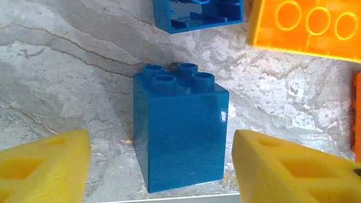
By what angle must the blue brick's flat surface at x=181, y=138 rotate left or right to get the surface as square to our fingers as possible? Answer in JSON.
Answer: {"turn": "left", "degrees": 14}
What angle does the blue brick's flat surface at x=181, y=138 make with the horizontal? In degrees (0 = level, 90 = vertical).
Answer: 3°
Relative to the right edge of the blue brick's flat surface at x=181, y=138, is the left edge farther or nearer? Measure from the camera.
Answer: Nearer
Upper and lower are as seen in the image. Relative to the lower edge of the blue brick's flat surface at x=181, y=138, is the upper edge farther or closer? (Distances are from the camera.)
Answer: Closer
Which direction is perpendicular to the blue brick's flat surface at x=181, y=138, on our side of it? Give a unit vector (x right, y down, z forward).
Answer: (0.30, 0.38, -0.88)
